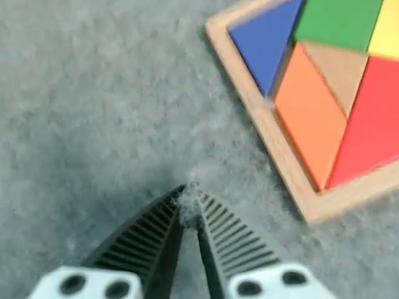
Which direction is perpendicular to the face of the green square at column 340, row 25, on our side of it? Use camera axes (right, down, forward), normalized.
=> (-0.23, -0.25, -0.94)
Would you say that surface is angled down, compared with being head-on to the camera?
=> no
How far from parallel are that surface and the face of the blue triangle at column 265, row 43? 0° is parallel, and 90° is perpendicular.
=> 1°
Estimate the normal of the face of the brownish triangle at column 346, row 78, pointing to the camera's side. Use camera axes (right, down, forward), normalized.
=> (-0.31, -0.27, -0.91)
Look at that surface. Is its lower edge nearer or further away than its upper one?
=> nearer
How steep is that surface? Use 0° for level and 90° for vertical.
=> 4°
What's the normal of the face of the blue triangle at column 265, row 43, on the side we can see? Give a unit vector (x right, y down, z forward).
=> (-0.25, -0.26, -0.93)
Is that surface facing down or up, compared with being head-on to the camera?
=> up
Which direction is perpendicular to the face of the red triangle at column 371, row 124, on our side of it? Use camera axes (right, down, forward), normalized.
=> (-0.25, -0.23, -0.94)
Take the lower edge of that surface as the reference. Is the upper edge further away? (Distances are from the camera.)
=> yes
